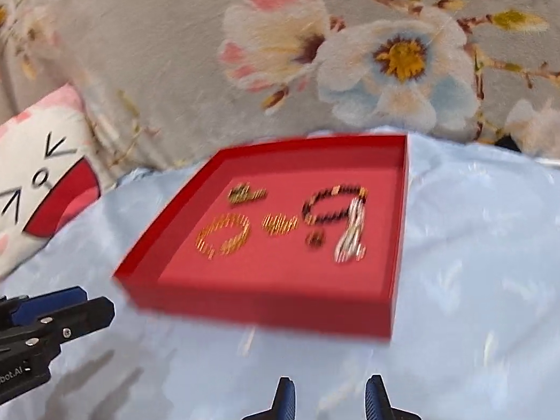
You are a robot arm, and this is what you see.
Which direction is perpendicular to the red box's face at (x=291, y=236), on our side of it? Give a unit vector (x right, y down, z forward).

x=-0.25, y=-0.80, z=-0.55

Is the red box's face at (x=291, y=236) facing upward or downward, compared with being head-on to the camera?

Up

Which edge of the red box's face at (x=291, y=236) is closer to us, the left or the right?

Right

